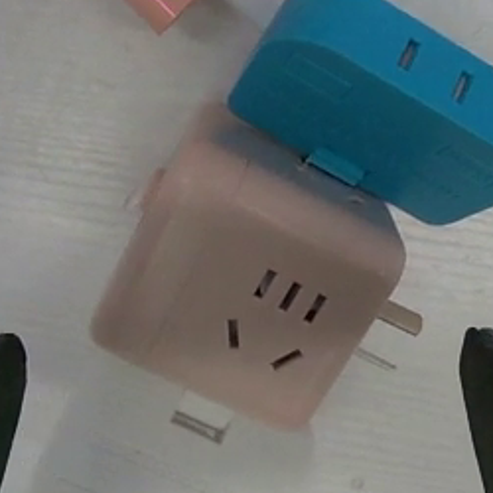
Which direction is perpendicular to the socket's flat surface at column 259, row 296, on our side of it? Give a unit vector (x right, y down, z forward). x=-0.04, y=0.39, z=-0.92
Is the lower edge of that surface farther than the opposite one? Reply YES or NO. YES
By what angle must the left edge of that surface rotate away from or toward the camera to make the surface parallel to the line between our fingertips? turn it 1° toward the camera
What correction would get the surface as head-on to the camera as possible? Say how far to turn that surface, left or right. turn it 2° right
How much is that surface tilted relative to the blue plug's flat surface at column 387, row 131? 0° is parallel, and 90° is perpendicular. 42°
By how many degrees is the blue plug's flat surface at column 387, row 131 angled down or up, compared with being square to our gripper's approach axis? 12° down
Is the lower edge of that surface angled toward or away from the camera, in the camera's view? away from the camera
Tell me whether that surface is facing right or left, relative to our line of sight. left
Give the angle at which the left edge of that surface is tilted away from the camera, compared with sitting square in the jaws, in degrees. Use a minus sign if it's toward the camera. 18
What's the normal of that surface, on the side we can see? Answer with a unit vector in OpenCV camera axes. x=-0.33, y=0.84, z=-0.43
